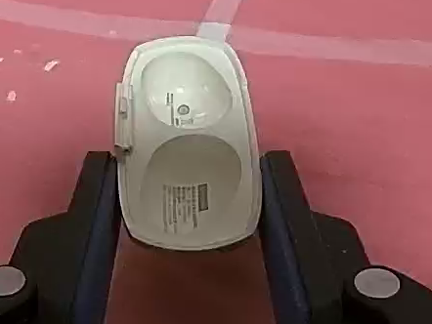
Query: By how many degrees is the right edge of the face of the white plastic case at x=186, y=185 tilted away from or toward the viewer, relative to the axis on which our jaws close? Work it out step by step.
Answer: Normal (right, down, forward): (0.03, -0.37, -0.93)
Line between the fingertips: (1.00, -0.01, 0.06)
Result: 1° toward
